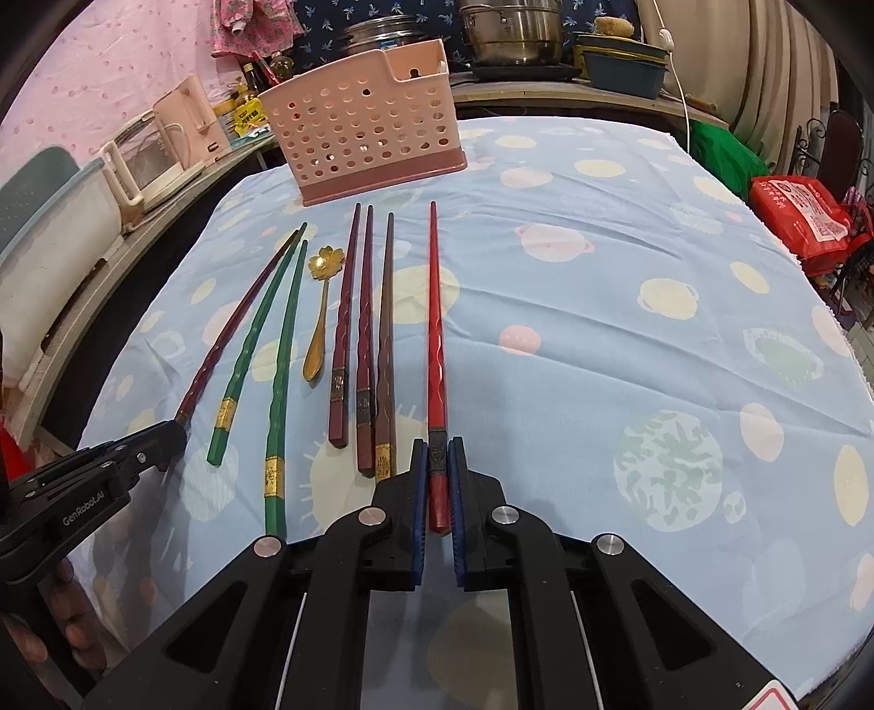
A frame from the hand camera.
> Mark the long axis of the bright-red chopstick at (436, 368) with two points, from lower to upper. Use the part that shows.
(440, 535) and (432, 201)
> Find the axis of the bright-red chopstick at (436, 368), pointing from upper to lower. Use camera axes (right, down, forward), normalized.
[0.02, 0.75, -0.67]
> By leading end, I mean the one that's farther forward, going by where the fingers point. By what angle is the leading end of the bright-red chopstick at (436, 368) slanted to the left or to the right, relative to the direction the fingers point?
to the left by 2 deg
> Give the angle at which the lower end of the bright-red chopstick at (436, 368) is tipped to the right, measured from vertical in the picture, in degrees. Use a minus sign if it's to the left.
1
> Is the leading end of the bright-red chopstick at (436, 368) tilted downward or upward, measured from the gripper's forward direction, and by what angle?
upward by 35 deg
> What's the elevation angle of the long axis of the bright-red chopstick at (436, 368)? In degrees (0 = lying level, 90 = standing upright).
3 deg
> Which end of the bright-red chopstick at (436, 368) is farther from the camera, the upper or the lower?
the upper end
